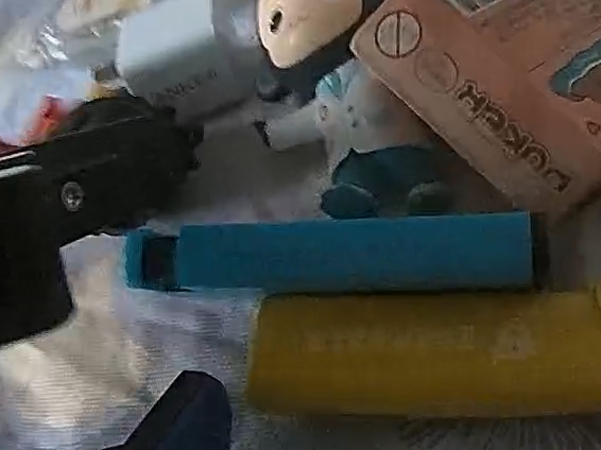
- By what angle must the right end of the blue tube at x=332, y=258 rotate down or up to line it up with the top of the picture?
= turn it down by 1 degree
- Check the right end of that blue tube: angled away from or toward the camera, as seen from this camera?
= toward the camera
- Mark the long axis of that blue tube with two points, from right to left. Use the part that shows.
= x=542, y=251 and x=123, y=259
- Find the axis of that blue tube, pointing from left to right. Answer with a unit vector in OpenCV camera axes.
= [0.94, -0.03, -0.34]
